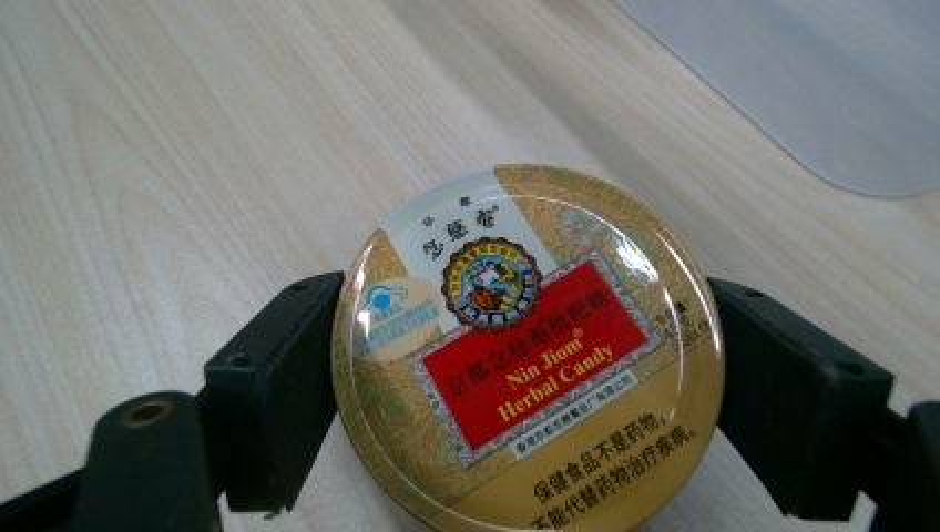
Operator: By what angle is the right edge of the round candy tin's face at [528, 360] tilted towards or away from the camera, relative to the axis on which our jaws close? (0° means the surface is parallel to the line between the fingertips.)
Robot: Towards the camera by 3 deg.
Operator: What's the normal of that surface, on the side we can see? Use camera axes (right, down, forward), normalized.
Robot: [-0.04, -0.32, -0.95]
